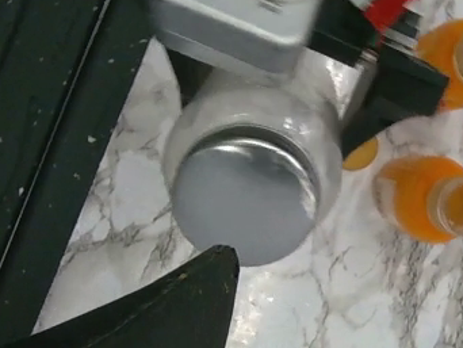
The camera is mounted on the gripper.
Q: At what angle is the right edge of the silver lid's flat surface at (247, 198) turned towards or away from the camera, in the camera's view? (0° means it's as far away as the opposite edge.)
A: towards by 6°
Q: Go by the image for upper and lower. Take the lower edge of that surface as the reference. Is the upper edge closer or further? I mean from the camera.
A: closer
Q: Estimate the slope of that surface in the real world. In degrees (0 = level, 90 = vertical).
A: 22°
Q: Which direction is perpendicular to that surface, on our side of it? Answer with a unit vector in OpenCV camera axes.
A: [-0.12, 0.40, -0.91]
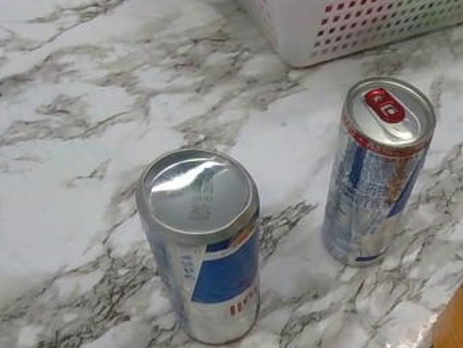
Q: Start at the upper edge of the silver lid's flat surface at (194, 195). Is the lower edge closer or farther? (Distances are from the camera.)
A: closer
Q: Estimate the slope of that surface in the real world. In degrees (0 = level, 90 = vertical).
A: 2°
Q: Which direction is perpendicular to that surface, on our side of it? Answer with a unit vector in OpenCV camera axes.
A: [-0.01, -0.58, -0.81]
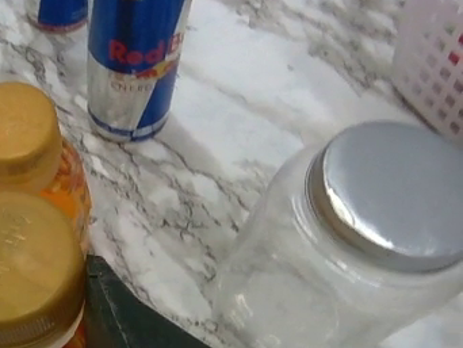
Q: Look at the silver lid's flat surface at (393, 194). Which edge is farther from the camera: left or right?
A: right
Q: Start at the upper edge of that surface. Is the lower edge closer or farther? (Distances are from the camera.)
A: closer
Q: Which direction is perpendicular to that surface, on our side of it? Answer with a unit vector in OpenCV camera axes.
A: [0.18, -0.54, -0.82]
